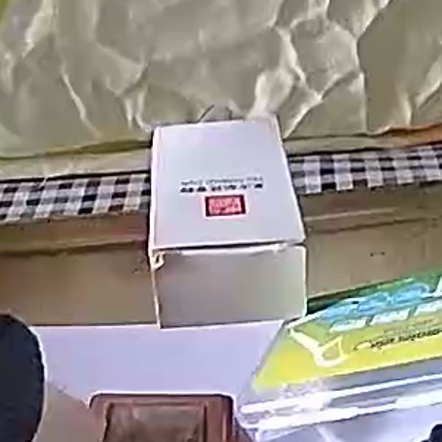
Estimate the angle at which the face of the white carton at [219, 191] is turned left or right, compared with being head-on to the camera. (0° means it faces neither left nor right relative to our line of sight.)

left by 5°

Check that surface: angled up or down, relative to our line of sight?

up

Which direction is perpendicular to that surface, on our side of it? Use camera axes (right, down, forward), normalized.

[-0.05, -0.85, -0.53]

